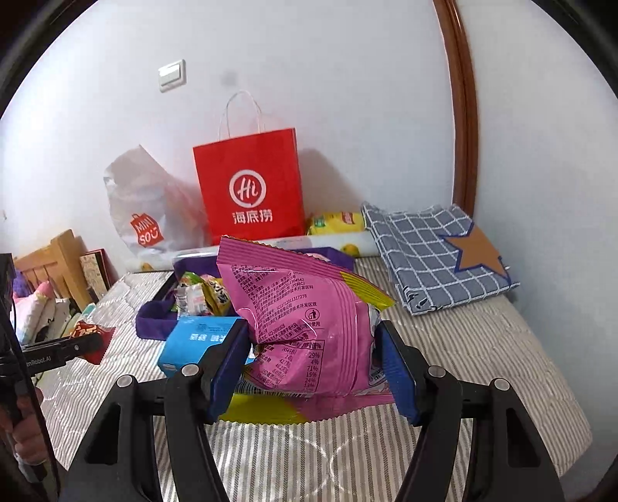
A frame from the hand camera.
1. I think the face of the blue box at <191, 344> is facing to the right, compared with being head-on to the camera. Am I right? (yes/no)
No
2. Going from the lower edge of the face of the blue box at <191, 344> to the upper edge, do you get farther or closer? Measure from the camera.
Farther
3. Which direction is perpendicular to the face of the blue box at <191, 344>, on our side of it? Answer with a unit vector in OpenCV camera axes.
[-0.09, -0.85, -0.52]
